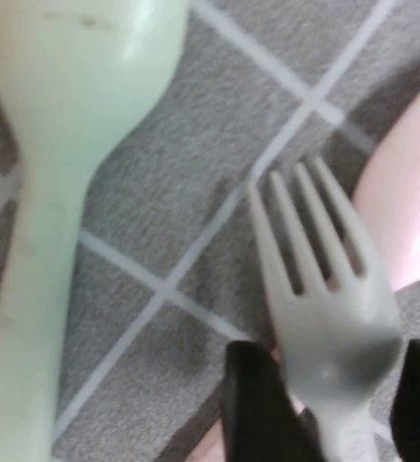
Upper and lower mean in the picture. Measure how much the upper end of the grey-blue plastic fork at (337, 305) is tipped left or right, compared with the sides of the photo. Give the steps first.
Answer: Ends: upper (335, 157); lower (339, 461)
Result: left by 1°
